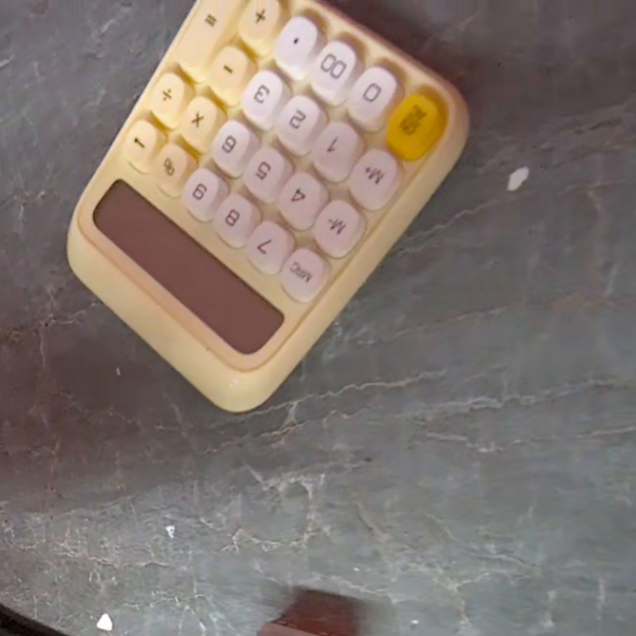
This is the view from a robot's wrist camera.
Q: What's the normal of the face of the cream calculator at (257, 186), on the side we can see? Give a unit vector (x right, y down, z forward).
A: [-0.22, -0.17, -0.96]
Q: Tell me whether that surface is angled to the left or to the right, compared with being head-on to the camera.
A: Left.
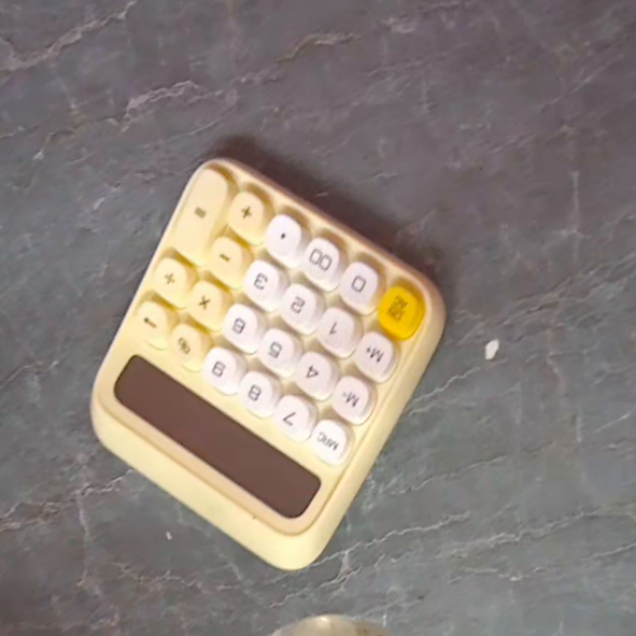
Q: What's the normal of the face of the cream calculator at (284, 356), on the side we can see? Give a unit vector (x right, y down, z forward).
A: [-0.31, -0.18, -0.93]
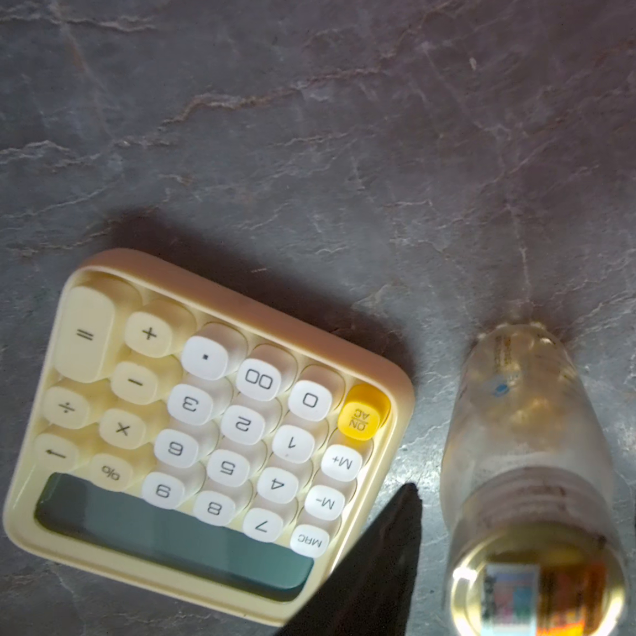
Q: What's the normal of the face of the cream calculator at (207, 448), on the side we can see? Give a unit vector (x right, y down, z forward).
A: [-0.40, 0.32, -0.86]
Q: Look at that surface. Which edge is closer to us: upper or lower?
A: Upper.
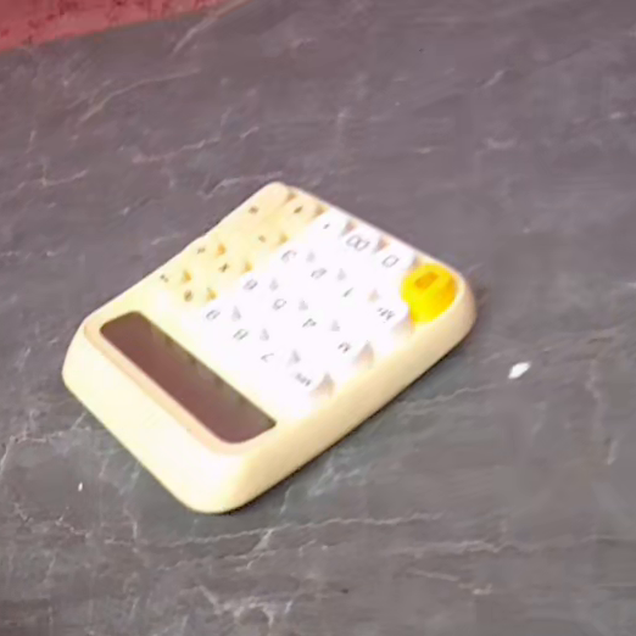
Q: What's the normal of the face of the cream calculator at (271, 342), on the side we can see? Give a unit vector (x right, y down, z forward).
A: [-0.17, -0.77, -0.62]
